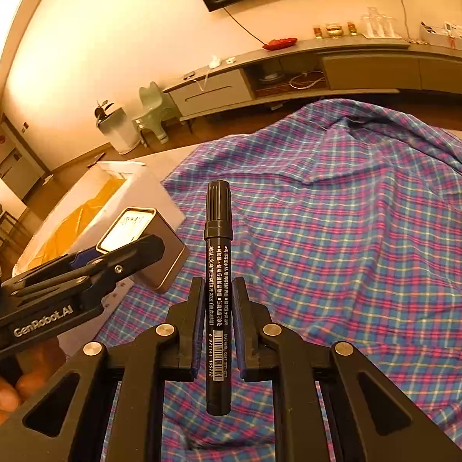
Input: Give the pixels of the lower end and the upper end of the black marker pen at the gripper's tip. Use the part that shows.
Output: column 219, row 416 and column 218, row 180
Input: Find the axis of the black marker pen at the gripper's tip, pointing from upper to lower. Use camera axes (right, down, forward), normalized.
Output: [0.03, 0.91, -0.40]
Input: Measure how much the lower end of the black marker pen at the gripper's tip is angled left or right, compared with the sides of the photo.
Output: 0°.
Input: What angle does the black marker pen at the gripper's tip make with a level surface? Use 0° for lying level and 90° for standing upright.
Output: 16°.
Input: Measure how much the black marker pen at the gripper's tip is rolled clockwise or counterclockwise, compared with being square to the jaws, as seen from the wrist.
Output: Counterclockwise by 1°.
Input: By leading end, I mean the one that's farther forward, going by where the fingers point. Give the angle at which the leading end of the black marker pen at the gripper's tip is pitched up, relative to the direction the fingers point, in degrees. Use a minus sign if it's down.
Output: 49
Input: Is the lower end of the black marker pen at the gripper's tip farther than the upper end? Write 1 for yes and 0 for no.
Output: 0
